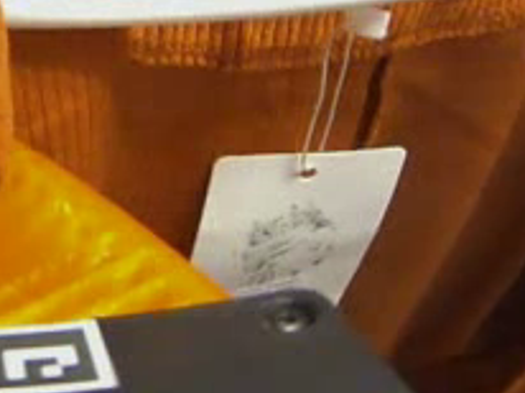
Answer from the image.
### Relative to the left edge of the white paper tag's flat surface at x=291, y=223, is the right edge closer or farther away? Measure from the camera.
farther away

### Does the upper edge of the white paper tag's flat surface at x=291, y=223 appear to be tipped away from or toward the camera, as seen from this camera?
toward the camera

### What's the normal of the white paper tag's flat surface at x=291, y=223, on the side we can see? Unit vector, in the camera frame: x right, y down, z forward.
[0.39, 0.48, -0.78]

